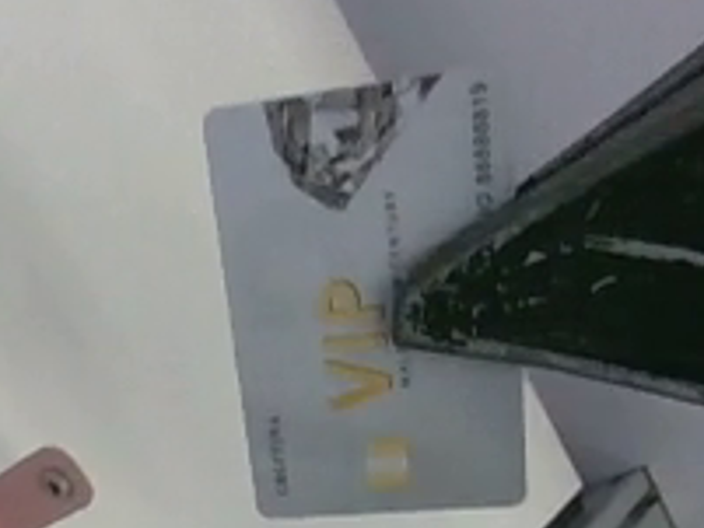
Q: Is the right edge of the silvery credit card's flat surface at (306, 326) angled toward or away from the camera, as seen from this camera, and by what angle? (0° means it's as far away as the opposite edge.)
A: toward the camera by 8°
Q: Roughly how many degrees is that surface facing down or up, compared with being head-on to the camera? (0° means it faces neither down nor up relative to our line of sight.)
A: down by 20°
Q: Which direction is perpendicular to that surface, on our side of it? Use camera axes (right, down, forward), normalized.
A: (-0.10, 0.30, -0.95)
